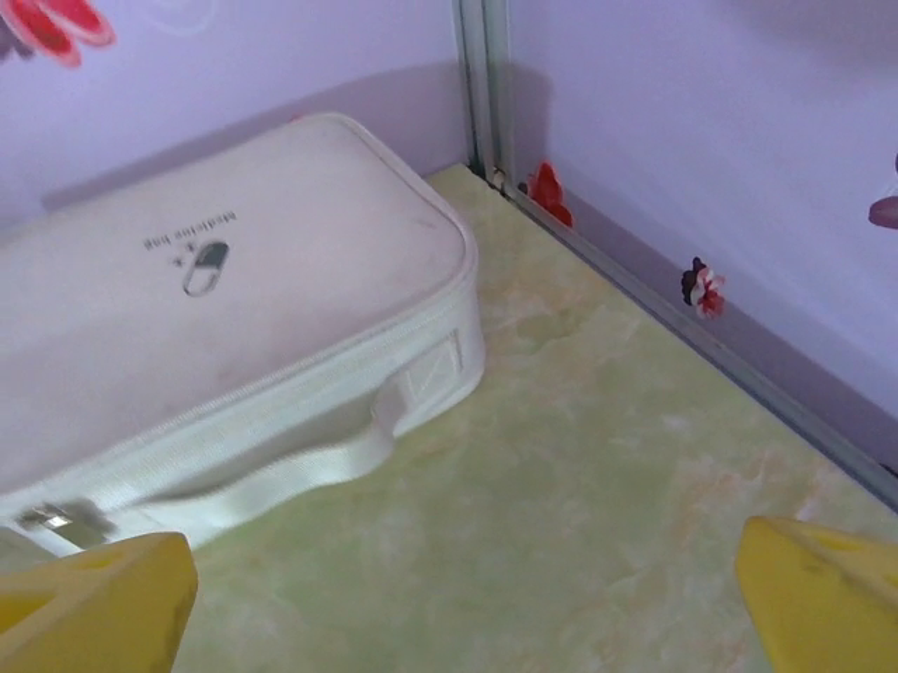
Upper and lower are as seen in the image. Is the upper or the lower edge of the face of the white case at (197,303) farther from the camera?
the upper edge
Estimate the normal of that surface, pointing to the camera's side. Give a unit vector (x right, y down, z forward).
(-0.13, -0.66, -0.74)
